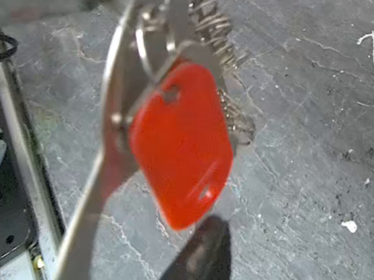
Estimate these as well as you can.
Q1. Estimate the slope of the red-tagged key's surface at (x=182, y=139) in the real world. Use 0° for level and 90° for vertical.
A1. 66°.

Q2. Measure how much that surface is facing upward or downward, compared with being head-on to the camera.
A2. 31° down.

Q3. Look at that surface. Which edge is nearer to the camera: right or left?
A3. Left.

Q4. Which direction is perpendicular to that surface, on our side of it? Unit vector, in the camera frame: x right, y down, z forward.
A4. x=0.36, y=0.48, z=-0.80

